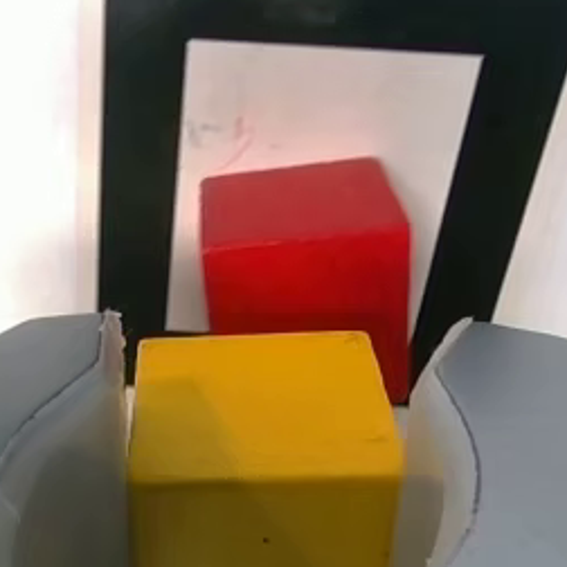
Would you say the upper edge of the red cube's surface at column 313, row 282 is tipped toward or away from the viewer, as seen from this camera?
Toward.
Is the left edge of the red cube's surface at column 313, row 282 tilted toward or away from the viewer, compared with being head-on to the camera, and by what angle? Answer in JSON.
{"direction": "toward", "degrees": 5}
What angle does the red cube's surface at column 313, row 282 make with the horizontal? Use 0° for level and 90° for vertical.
2 degrees.
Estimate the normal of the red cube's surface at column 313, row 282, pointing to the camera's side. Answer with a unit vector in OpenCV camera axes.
(0.04, 0.43, -0.90)
